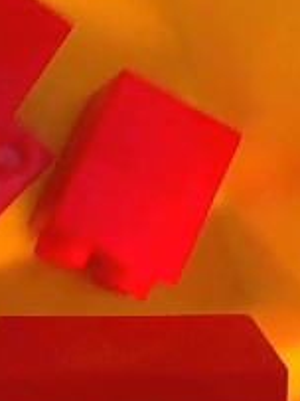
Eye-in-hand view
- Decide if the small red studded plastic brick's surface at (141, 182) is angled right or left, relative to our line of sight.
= Right
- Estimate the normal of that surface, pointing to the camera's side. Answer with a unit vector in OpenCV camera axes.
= (0.28, -0.07, -0.96)
